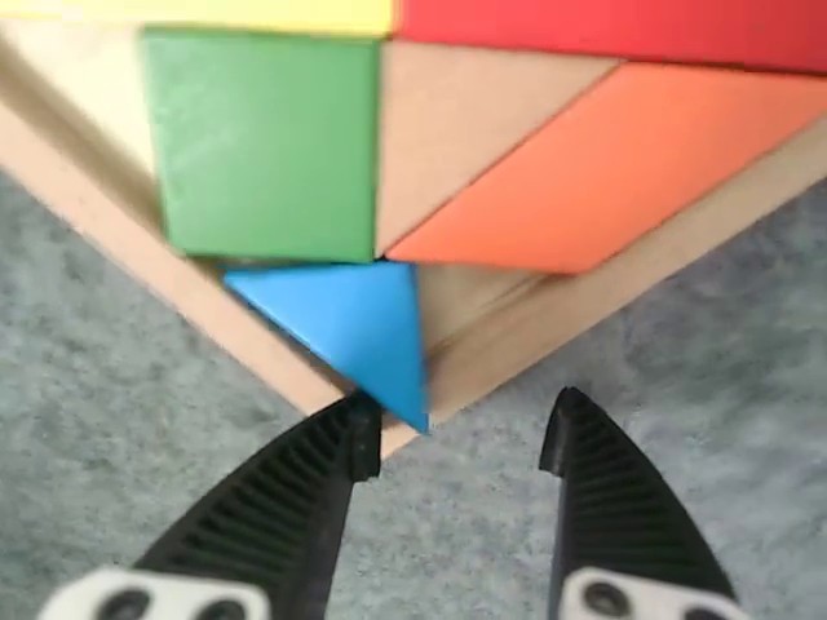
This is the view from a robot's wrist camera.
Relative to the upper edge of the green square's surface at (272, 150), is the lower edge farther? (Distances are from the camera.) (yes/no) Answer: yes
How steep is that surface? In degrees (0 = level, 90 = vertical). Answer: 2°
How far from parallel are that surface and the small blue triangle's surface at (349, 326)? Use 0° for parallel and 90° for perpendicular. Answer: 9°
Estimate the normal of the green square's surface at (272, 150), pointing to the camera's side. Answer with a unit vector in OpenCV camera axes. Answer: (-0.02, 0.50, -0.86)
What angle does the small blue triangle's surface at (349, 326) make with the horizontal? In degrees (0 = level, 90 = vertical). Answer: 8°
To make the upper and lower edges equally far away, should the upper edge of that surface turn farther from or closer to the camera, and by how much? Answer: turn it farther from the camera by 23°
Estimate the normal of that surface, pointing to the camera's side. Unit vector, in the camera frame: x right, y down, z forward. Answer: (-0.01, 0.37, -0.93)
